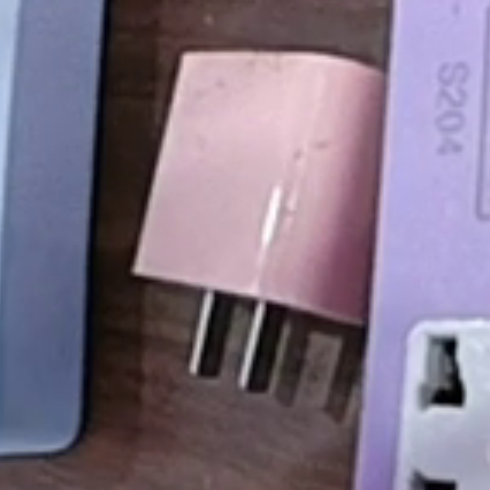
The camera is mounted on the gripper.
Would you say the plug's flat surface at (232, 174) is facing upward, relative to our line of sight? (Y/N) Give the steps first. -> Normal (right, down, forward): x=-0.66, y=-0.18, z=-0.73
Result: Y
